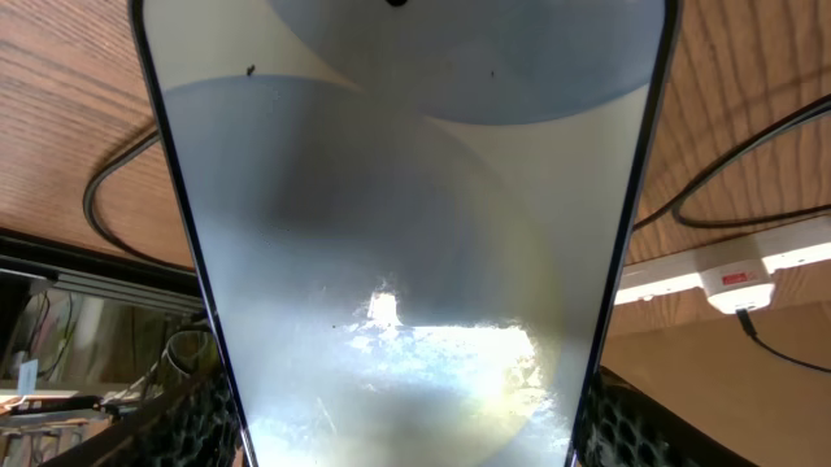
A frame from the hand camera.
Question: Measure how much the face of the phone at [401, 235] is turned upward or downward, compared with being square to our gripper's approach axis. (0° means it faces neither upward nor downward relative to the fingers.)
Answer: 3 deg up.

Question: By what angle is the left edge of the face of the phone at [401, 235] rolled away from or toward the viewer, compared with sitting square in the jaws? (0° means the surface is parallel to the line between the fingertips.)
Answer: 2 deg away.

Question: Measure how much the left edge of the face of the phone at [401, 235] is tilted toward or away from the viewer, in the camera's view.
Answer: 5 deg away.

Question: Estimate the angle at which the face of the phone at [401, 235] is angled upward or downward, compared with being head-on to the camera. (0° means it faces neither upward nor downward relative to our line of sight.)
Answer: 23 deg down.

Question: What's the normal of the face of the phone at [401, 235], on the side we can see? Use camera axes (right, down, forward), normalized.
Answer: [-0.05, 0.39, -0.92]

